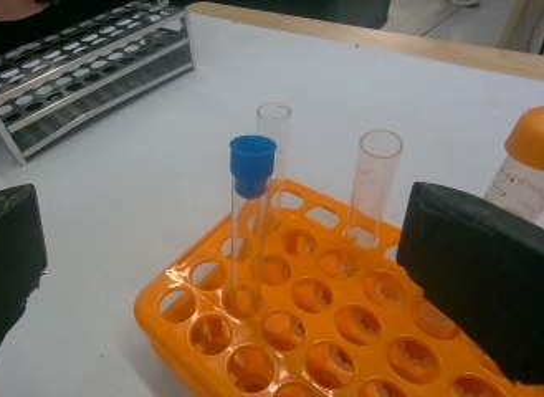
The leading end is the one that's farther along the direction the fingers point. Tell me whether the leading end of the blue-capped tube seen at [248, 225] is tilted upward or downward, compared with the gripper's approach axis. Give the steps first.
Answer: Ends: lower [242, 317]; upper [253, 136]
Axis, upper to lower (right, down, forward): (-0.08, 0.80, 0.60)
Fingers: (-0.20, -0.31, 0.93)
Result: Down
